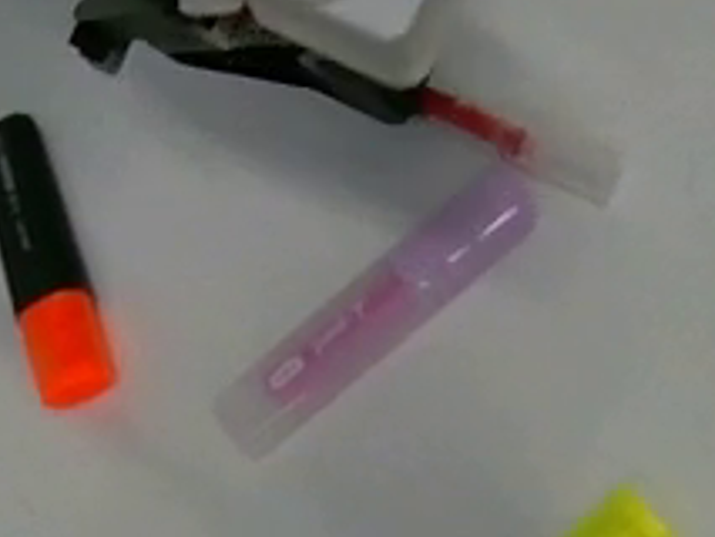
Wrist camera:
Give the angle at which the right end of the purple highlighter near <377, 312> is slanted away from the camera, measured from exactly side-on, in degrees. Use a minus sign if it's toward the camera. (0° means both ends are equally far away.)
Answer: -2
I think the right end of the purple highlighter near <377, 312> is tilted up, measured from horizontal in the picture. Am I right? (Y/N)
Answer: Y
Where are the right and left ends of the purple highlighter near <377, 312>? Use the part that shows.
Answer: <530, 188> and <229, 434>
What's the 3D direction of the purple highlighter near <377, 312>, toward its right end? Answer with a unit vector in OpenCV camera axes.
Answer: (0.78, -0.62, -0.03)
